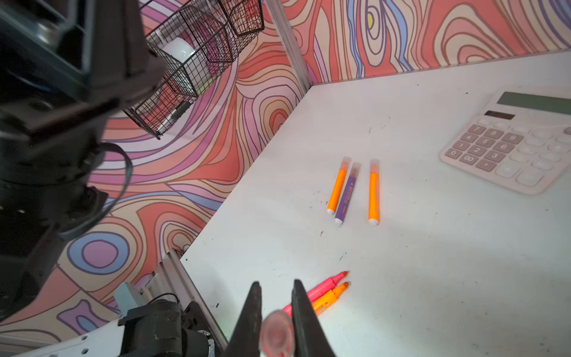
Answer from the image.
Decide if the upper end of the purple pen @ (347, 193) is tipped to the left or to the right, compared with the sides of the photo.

To the right.

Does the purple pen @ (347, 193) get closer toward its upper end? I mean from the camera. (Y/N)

N

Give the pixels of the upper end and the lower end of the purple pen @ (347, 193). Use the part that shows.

(357, 162) and (337, 224)

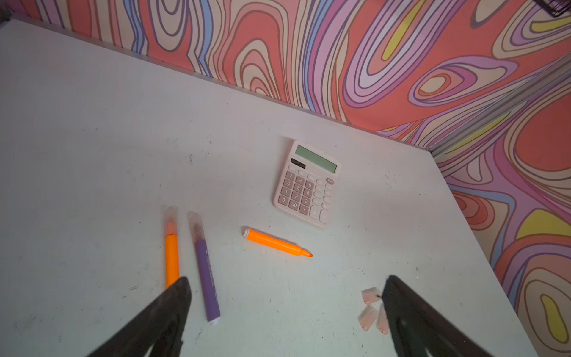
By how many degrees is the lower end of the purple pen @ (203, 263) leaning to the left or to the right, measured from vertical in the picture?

11° to the right.

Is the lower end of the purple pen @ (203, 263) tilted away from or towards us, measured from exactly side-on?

Towards us.

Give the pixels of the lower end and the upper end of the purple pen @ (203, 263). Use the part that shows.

(215, 324) and (193, 211)

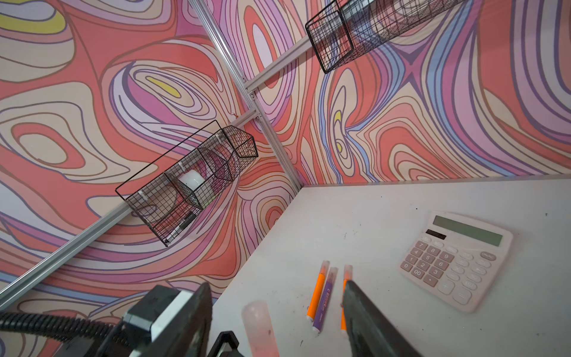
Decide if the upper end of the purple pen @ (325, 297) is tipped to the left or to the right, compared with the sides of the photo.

To the right.

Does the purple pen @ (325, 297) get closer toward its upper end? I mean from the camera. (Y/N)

N

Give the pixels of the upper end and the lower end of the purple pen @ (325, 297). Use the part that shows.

(334, 266) and (315, 332)

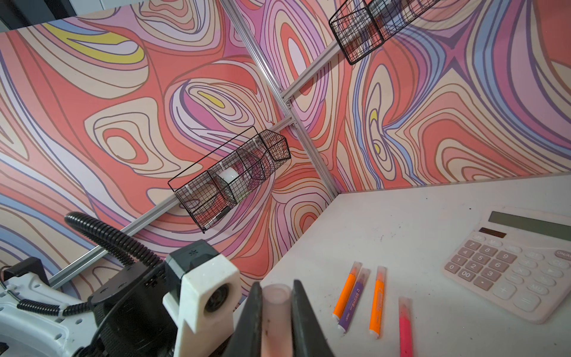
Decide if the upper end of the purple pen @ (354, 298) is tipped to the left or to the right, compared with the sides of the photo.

To the right.

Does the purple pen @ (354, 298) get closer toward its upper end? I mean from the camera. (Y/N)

N

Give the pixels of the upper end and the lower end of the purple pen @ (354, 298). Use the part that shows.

(366, 267) and (341, 331)

